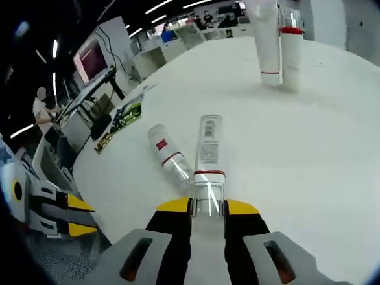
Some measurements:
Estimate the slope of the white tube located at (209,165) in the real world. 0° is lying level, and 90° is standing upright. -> 0 degrees
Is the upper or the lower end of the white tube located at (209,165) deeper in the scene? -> The upper end
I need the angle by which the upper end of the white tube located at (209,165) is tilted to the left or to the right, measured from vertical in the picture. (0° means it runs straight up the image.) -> 1 degree to the right
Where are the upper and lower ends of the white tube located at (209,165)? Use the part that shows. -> (210,114) and (208,216)
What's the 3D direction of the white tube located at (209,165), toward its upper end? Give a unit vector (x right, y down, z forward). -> [0.11, -0.77, 0.62]
